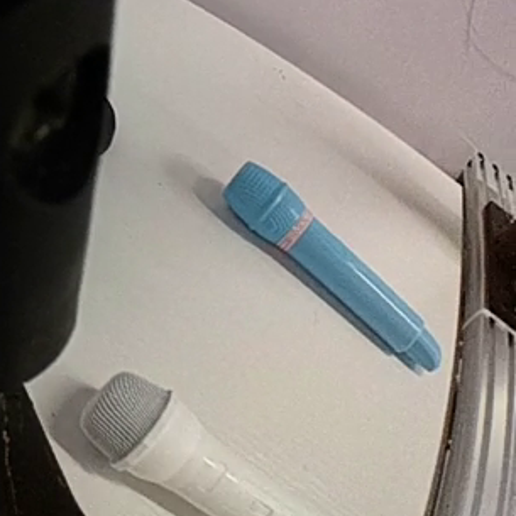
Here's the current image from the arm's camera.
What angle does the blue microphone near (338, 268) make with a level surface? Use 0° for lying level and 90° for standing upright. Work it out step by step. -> Ends: right (440, 364); left (234, 177)
Axis, left to right (right, down, forward): (0.75, 0.65, 0.09)
Up: (0.51, -0.60, -0.62)
Result: 4°
